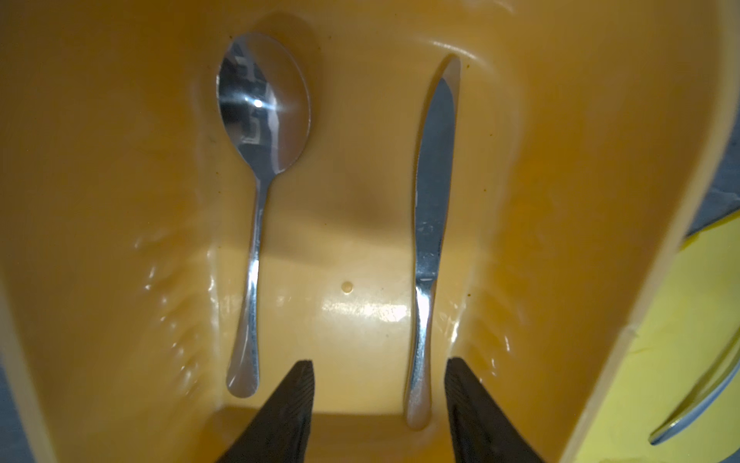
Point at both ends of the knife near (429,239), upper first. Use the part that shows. (445,56) and (413,428)
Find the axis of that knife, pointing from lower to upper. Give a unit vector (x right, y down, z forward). (0.02, -0.94, -0.33)
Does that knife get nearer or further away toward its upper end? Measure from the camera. Nearer.
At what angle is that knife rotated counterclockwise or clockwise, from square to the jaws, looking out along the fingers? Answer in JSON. {"direction": "clockwise", "degrees": 1}
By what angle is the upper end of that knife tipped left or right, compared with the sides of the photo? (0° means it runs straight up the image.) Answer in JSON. {"direction": "right", "degrees": 5}
